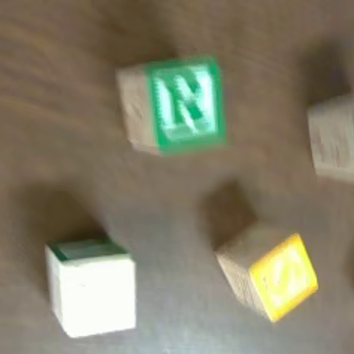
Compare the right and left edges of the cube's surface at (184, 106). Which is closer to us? the left edge
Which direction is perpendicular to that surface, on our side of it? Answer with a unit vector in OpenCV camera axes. (0.39, 0.13, -0.91)
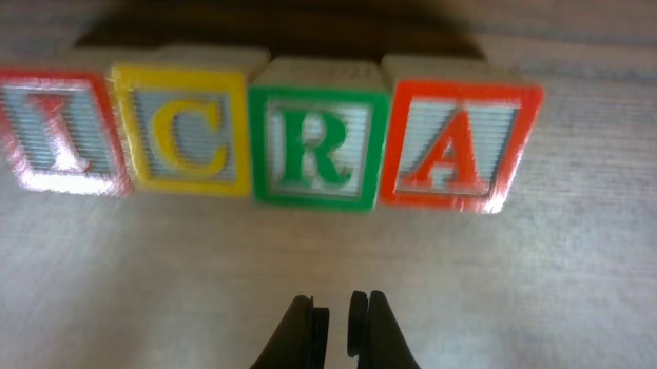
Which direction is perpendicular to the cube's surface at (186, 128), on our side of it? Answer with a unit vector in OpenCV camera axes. (-0.03, 0.49, -0.87)
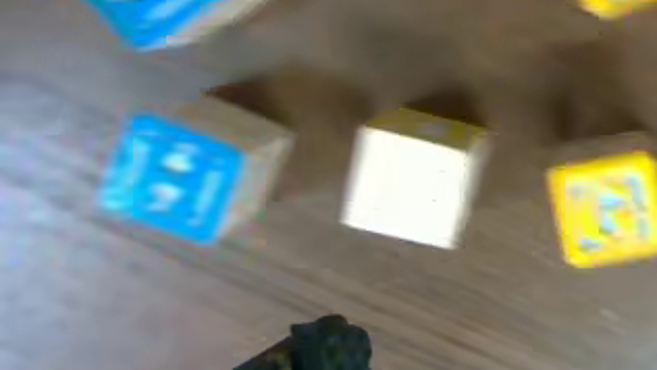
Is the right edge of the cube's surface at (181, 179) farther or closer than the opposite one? closer
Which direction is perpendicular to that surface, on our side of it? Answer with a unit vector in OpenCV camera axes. (-0.33, 0.27, -0.90)
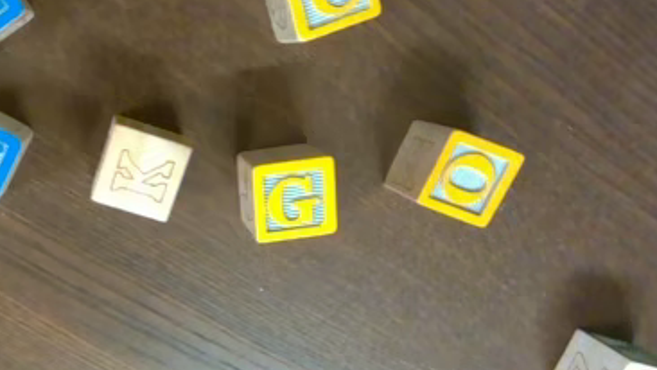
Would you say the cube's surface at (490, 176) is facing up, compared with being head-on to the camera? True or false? false
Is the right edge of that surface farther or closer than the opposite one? farther
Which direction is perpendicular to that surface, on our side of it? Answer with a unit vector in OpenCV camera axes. (0.30, 0.22, -0.93)
